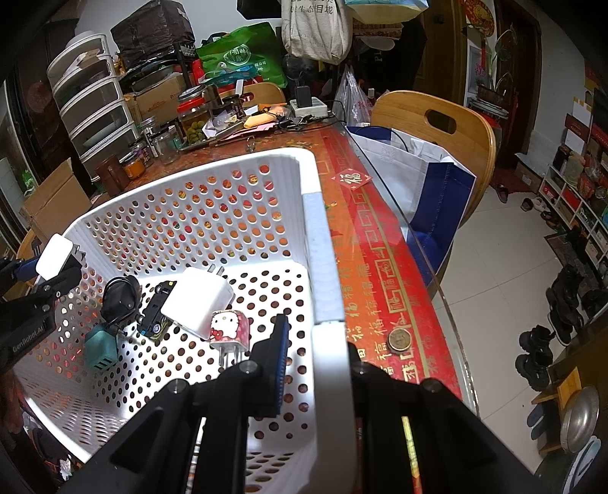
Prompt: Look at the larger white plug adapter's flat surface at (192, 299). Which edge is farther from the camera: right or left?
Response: Left.

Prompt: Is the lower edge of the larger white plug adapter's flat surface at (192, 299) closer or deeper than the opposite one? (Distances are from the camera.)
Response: Closer.

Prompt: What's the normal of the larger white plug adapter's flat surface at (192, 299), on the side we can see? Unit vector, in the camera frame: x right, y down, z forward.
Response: x=-0.14, y=-0.64, z=-0.76

